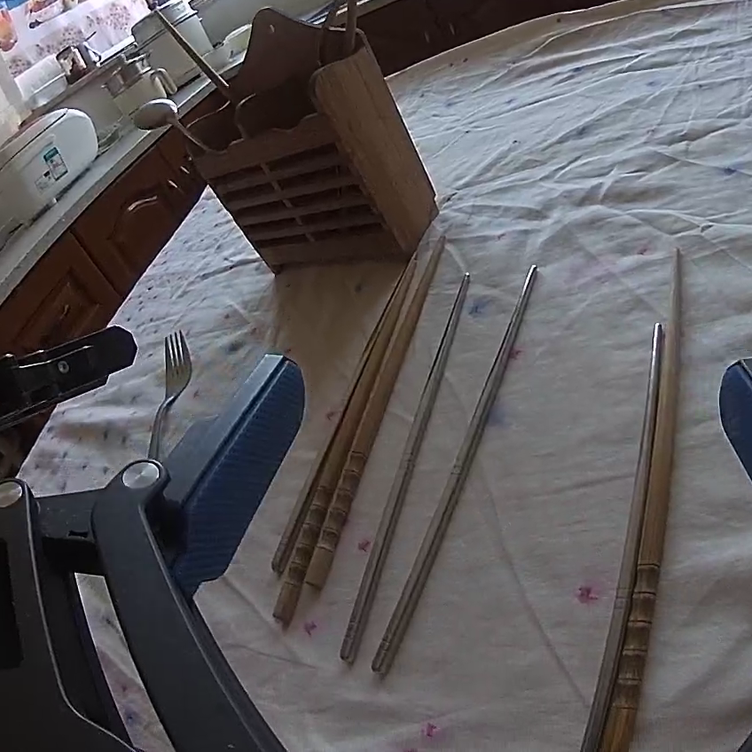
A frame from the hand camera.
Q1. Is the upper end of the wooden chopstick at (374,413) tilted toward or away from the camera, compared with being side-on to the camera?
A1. Away.

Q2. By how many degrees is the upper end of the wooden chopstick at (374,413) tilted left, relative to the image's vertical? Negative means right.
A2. -21

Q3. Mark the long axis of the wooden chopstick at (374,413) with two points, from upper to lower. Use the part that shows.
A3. (442,236) and (311,588)

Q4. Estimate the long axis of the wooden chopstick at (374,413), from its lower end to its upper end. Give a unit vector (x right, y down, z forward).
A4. x=0.32, y=-0.79, z=0.51

